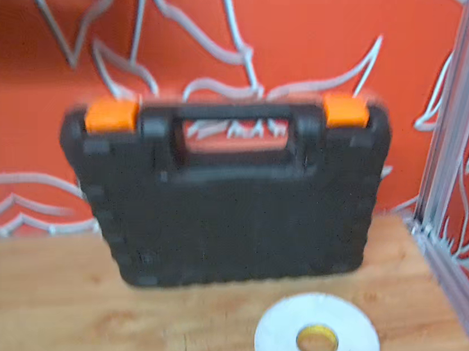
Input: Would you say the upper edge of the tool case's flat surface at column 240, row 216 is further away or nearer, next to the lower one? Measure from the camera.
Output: Nearer
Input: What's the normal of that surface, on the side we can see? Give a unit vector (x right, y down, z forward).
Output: [0.00, 0.60, -0.80]
